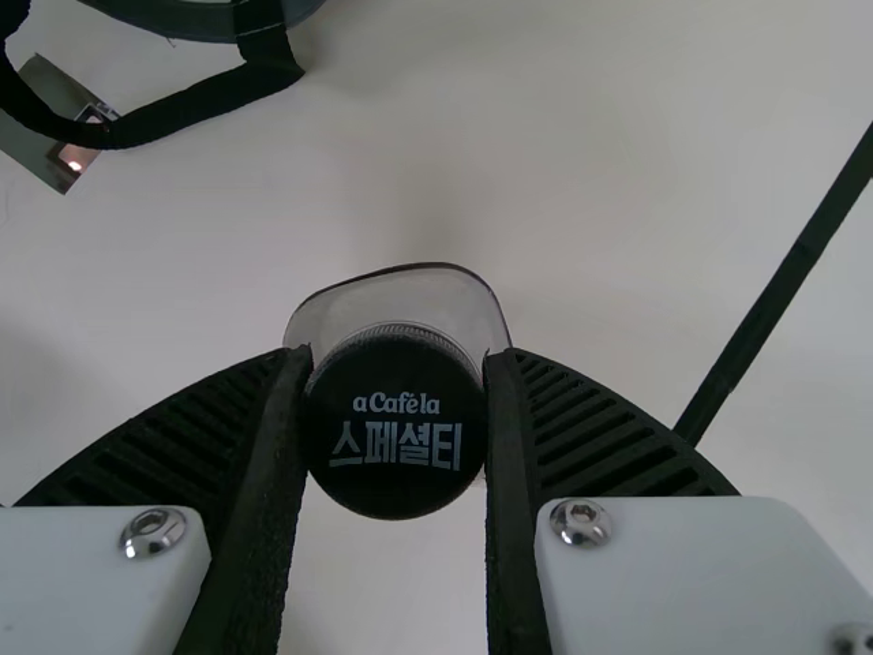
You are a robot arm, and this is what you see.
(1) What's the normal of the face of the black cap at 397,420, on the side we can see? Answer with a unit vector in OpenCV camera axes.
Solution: [-0.03, 0.03, -1.00]
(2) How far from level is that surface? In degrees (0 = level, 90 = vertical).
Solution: 8°
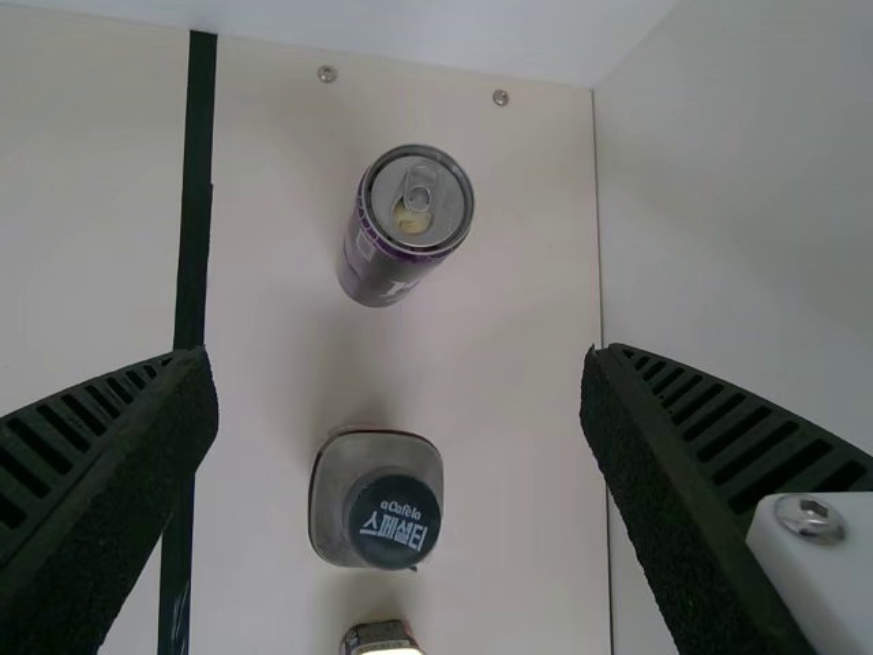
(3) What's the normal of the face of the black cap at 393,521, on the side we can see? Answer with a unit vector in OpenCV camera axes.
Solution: [0.23, -0.11, -0.97]
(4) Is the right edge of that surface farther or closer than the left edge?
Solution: farther
